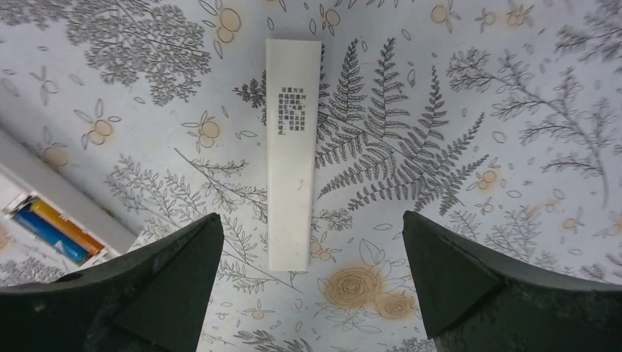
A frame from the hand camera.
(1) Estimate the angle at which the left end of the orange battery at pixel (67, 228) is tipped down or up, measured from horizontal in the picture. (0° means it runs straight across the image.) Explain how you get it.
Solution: Ends: left (33, 203); right (99, 251)
Result: 36 degrees up
